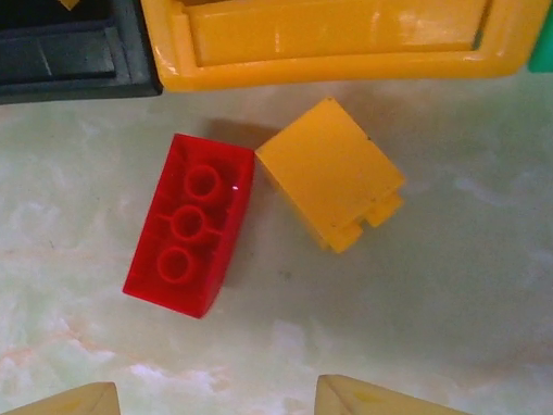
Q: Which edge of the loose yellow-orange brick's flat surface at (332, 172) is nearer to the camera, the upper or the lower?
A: lower
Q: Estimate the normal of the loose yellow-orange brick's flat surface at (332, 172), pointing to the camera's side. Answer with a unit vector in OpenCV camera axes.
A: x=-0.08, y=-0.21, z=-0.97
